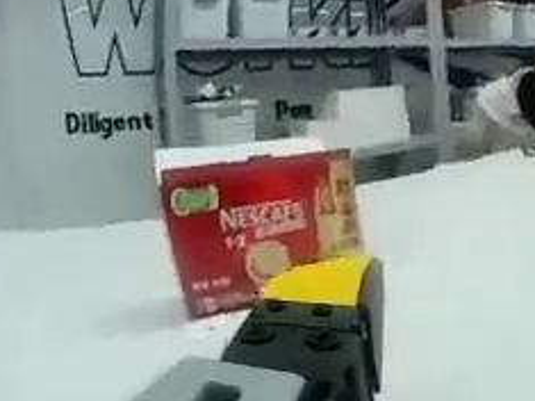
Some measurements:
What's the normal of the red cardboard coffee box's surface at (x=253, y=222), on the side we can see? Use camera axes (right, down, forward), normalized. x=0.31, y=0.16, z=-0.94
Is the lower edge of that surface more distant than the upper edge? yes
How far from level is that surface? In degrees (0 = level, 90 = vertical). 89 deg
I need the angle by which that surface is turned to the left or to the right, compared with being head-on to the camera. 17 deg to the right
